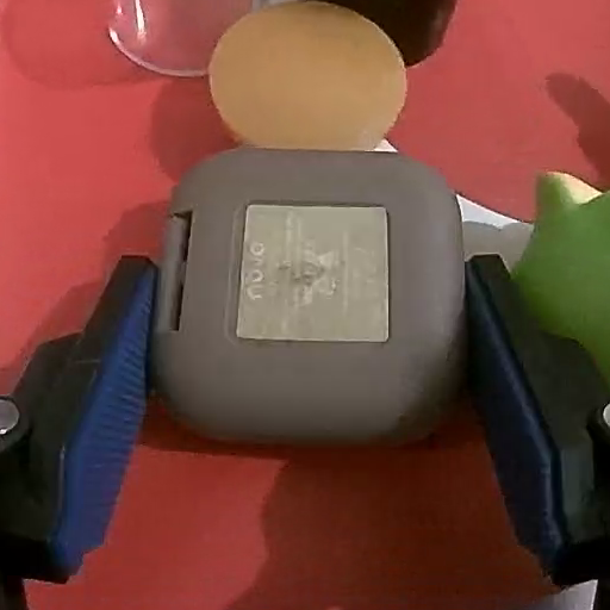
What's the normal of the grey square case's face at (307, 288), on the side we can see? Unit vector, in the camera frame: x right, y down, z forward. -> [0.04, -0.34, -0.94]
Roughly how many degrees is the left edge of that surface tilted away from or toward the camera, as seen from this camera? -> 3 deg toward
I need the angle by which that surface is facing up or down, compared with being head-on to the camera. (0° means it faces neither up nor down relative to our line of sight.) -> 21 deg up
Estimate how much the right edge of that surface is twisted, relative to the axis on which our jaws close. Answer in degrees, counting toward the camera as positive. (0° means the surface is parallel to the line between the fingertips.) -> -2
